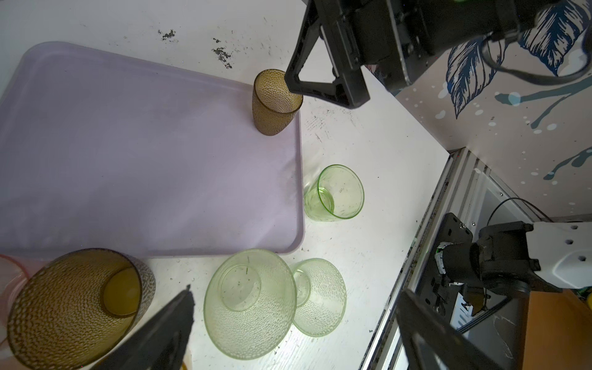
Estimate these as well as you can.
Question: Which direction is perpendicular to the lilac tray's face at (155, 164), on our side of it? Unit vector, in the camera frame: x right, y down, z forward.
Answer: [0.33, -0.31, -0.89]

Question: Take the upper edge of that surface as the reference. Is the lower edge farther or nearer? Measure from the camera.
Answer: nearer

